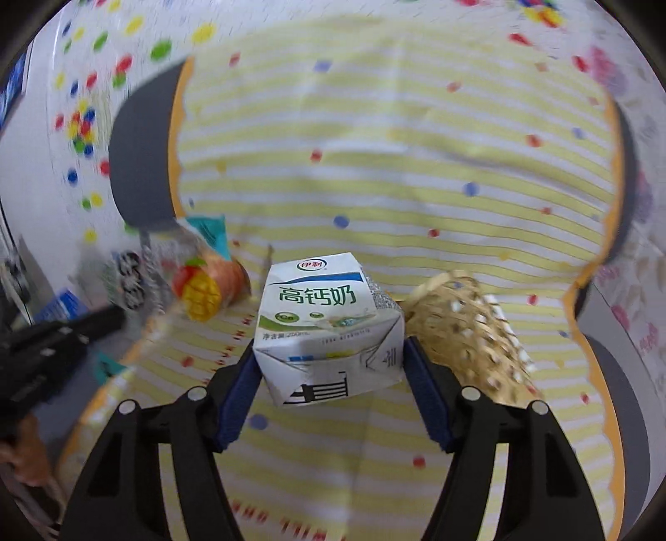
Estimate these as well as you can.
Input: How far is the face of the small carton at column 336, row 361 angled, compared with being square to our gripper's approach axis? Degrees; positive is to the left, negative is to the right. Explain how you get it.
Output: Normal (right, down, forward): (0.16, 0.23, -0.96)
Fingers: (0.00, -0.22, 0.98)
Result: -9
